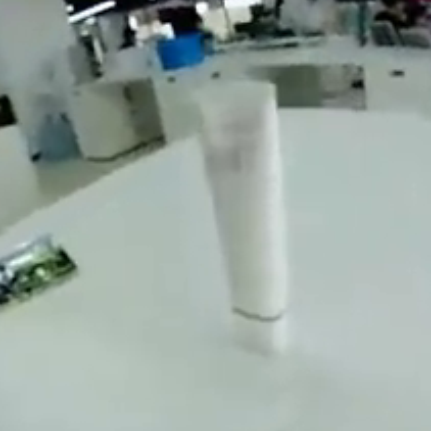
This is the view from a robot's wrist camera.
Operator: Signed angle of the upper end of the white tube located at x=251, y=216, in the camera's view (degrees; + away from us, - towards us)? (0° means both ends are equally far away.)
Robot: -26
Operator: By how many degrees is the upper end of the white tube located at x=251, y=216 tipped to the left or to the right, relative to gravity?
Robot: 1 deg to the right.
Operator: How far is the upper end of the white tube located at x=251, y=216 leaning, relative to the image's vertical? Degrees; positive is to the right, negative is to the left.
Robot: -7
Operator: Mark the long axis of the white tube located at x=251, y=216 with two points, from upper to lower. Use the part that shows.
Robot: x=231, y=80 and x=264, y=353
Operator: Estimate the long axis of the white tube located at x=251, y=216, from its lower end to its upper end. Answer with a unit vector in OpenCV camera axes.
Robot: [-0.14, -0.91, -0.38]
